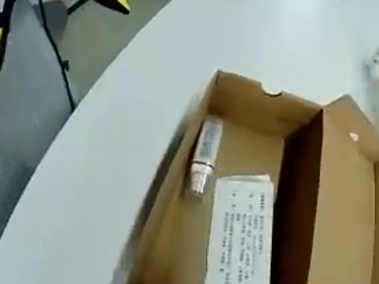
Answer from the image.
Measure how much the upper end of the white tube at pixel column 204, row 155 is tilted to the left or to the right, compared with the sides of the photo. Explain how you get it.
Ends: upper column 216, row 117; lower column 194, row 194
Result: 16° right
